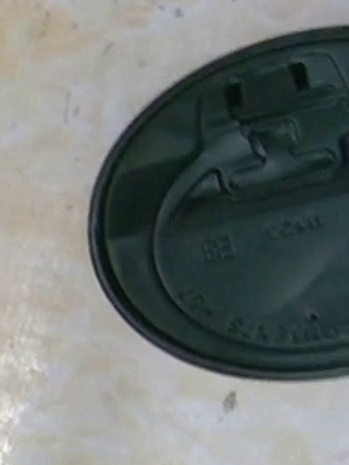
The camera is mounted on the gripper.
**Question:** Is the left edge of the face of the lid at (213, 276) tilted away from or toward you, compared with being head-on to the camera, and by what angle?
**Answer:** away from me by 6 degrees

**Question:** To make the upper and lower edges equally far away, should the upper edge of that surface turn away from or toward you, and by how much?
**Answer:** turn it away from me by 5 degrees

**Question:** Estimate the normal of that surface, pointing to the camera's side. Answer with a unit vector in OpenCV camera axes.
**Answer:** x=-0.14, y=0.05, z=-0.99

